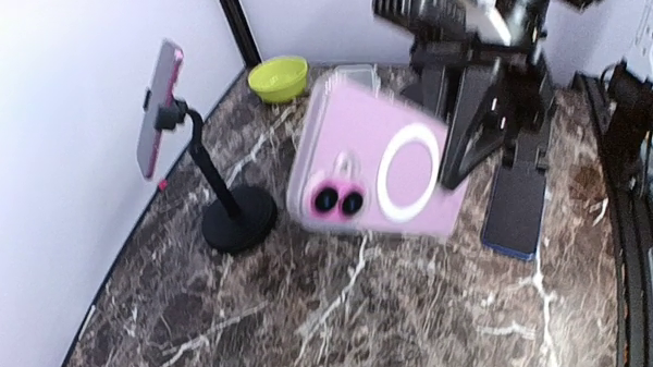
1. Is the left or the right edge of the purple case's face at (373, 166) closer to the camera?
The left edge
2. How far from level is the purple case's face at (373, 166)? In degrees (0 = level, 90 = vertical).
73°
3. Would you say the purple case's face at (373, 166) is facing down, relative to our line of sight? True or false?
True
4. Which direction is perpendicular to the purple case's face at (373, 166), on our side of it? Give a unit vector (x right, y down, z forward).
(0.61, 0.22, -0.76)
